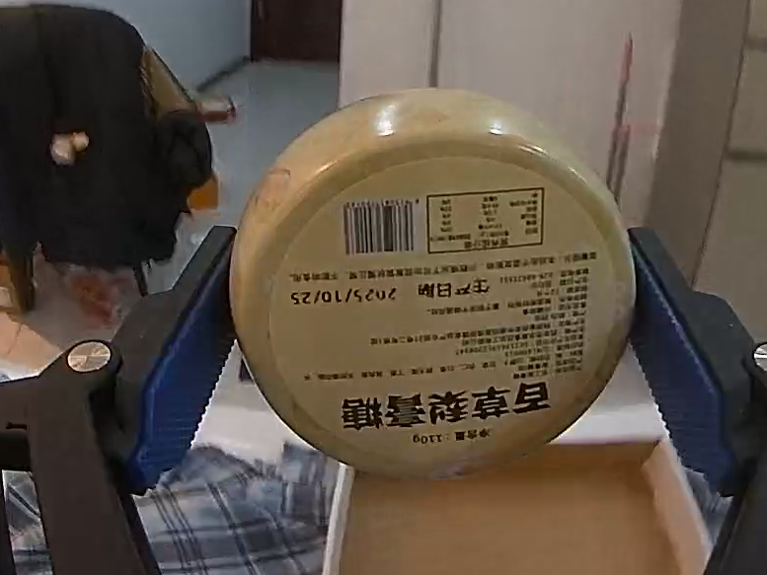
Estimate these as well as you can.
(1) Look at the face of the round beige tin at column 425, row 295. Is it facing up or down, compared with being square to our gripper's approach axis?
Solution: Up.
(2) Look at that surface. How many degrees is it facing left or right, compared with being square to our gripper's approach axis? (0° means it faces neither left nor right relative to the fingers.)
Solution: Right by 6 deg.
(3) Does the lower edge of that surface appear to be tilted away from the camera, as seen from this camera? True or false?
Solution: True.
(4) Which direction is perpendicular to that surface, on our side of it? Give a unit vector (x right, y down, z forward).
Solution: (0.03, 0.36, -0.93)
